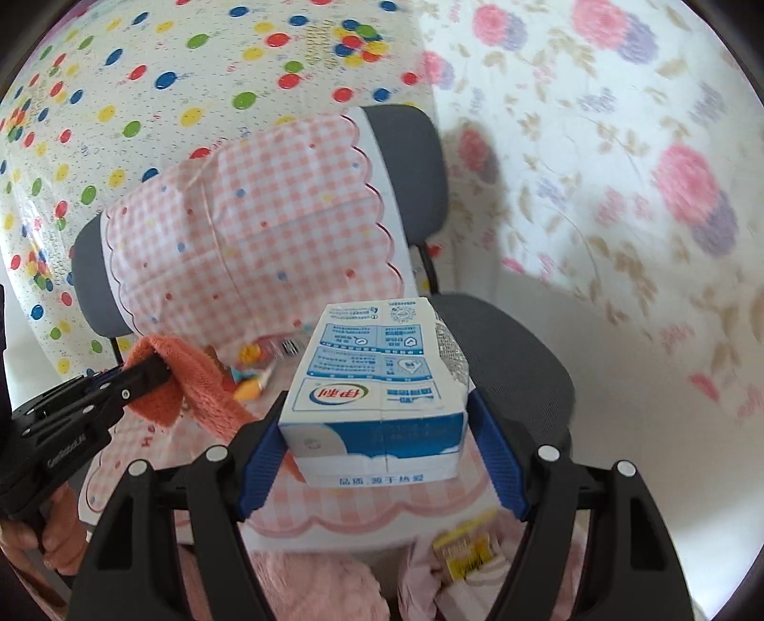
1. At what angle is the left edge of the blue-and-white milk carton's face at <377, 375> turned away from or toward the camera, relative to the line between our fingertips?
2 degrees away
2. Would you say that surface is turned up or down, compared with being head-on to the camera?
Up
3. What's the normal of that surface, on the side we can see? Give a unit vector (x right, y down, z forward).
x=-0.03, y=-0.91, z=-0.40
